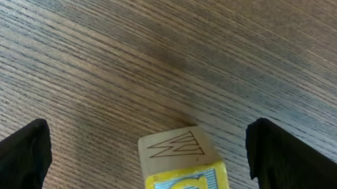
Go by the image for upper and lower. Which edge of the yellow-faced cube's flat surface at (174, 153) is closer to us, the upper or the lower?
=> lower
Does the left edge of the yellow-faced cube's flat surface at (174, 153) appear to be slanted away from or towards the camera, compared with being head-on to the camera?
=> away
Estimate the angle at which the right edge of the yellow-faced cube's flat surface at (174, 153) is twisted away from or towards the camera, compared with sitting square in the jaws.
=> towards by 12°
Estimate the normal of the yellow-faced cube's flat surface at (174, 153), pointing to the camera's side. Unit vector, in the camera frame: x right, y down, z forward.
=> [-0.18, -0.92, -0.34]
